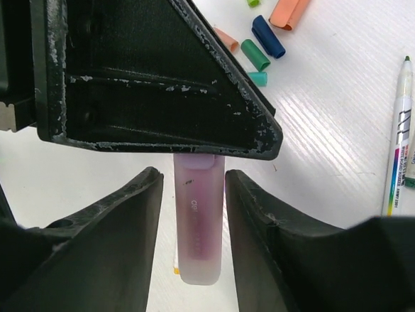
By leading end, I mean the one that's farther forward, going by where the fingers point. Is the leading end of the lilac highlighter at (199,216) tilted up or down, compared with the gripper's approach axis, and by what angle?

54° up

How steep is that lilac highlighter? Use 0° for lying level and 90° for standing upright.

19°

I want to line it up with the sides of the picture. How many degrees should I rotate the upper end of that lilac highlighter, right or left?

turn it 1° right

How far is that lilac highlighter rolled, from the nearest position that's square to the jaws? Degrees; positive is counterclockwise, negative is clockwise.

2

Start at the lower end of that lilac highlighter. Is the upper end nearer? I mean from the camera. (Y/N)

Y

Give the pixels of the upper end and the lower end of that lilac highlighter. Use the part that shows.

(197,154) and (200,284)

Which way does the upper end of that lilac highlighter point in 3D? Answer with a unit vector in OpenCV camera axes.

(-0.01, -0.96, -0.29)

